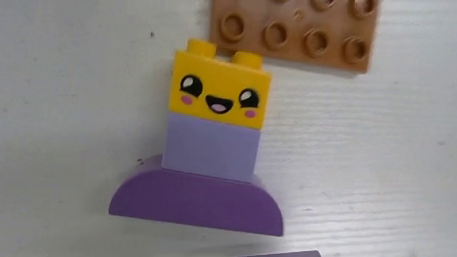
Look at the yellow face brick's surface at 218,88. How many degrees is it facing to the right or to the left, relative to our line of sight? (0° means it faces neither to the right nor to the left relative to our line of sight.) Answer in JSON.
{"direction": "right", "degrees": 2}

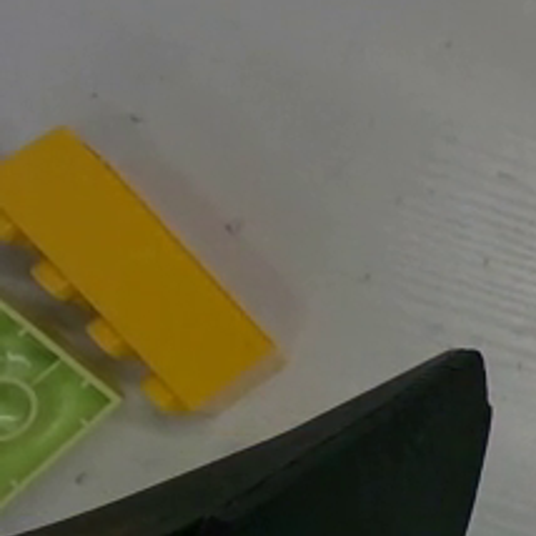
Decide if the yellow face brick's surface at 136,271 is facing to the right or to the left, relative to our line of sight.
left

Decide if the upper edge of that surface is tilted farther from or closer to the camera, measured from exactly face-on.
farther

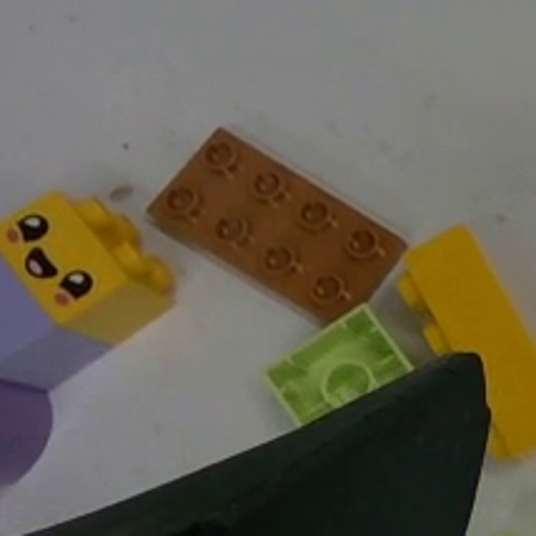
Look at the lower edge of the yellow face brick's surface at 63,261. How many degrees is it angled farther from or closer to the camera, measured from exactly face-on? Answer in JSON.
{"direction": "closer", "degrees": 16}

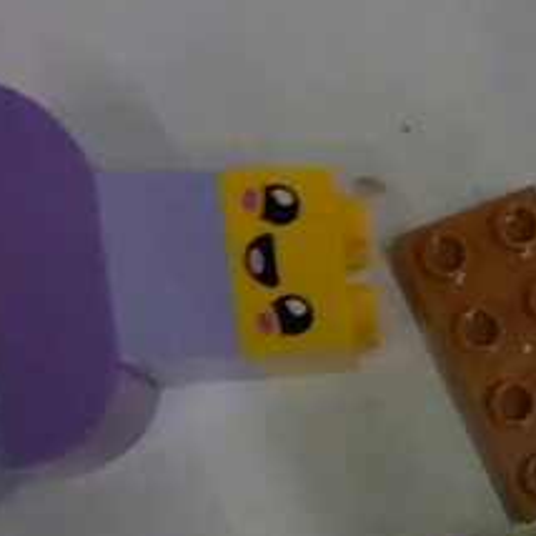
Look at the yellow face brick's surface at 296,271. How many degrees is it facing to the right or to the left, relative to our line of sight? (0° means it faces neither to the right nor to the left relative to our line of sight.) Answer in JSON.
{"direction": "left", "degrees": 4}

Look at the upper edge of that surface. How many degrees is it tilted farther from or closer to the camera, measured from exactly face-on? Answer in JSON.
{"direction": "farther", "degrees": 12}

